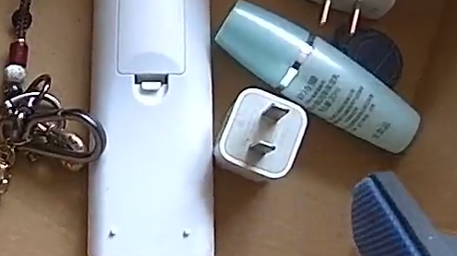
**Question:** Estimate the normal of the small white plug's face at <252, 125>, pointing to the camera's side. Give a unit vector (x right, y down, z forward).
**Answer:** (0.13, -0.15, -0.98)

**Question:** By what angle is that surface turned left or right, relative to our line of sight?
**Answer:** 10° right

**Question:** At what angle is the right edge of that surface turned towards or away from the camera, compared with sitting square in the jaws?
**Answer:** 1° away

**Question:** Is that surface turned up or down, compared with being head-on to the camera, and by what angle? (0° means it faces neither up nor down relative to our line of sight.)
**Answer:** 9° up

